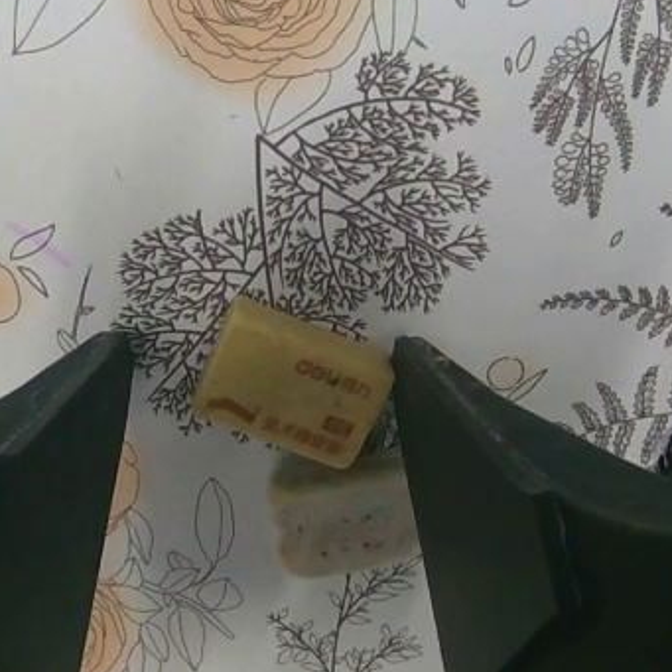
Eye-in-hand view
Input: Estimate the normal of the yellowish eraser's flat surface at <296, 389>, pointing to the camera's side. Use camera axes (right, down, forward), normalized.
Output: x=0.13, y=0.36, z=-0.93
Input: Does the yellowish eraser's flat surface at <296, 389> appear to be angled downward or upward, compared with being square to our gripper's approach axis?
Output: up
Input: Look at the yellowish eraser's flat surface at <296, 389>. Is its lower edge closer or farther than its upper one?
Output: farther
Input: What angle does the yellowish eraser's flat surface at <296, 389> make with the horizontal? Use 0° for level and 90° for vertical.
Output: 3 degrees
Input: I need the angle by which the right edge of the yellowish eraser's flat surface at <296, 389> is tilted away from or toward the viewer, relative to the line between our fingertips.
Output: 3 degrees away
